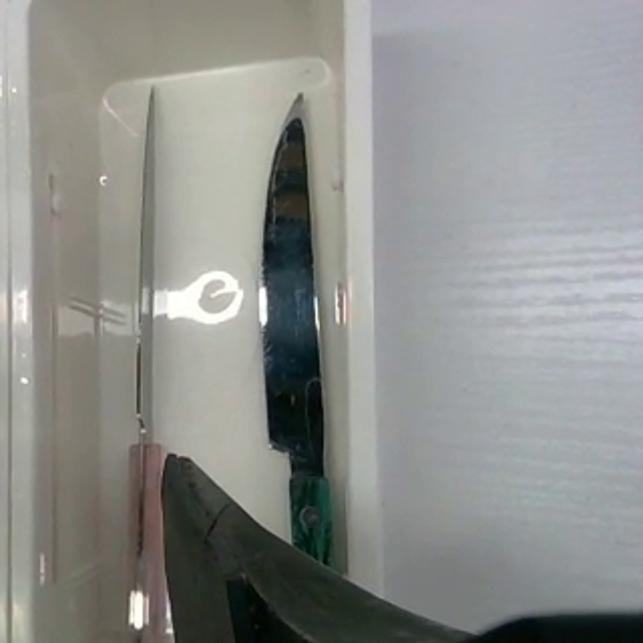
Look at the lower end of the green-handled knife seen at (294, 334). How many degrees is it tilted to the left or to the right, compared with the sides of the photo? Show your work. Ends: lower (307, 563); upper (279, 100)
Result: Right by 3°
